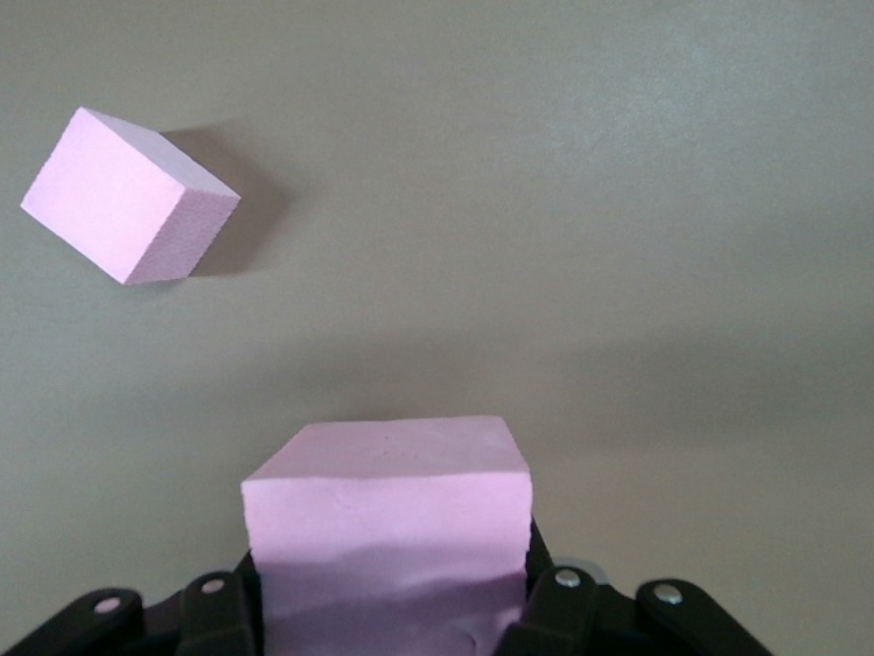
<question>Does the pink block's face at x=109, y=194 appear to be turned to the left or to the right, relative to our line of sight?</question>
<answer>left</answer>
